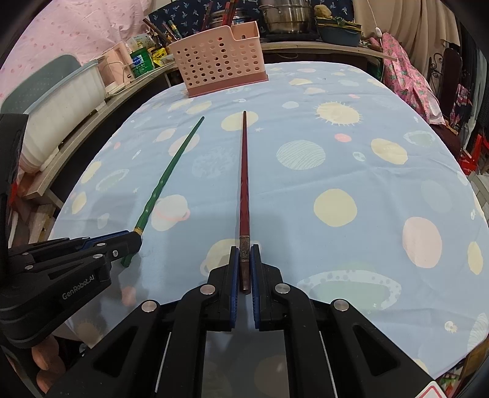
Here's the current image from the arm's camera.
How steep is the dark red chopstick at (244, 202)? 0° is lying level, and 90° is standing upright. 2 degrees
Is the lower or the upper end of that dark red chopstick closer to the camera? the lower end
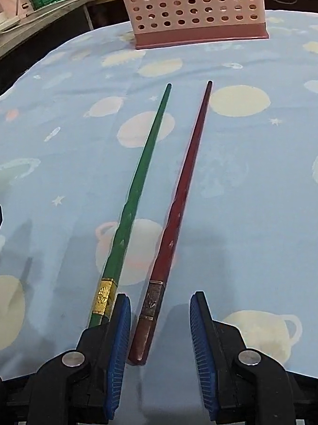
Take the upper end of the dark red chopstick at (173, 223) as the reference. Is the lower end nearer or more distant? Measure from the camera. nearer
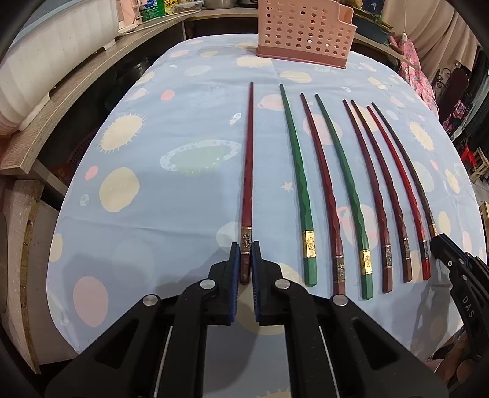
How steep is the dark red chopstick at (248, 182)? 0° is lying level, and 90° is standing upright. 0 degrees
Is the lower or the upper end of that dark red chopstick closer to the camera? the lower end
